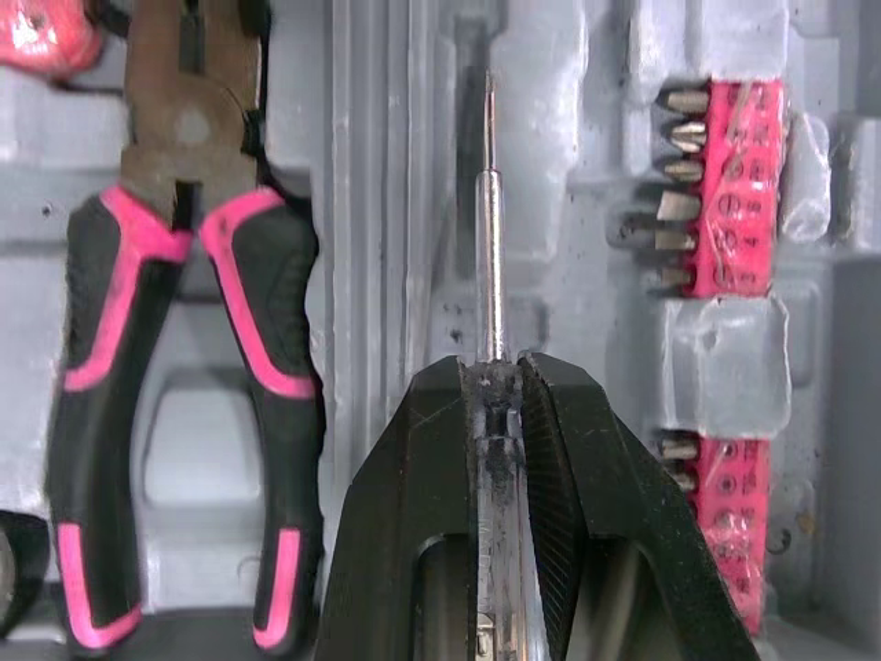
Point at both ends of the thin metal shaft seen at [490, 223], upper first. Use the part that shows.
[488, 72] and [492, 361]

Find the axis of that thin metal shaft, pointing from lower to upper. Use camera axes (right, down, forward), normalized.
(0.00, -0.99, 0.14)

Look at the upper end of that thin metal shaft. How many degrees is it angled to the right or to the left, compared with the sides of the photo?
1 degree to the left.

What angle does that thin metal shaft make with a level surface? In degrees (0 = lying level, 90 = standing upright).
10 degrees.

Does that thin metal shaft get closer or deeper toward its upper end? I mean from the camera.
Deeper.

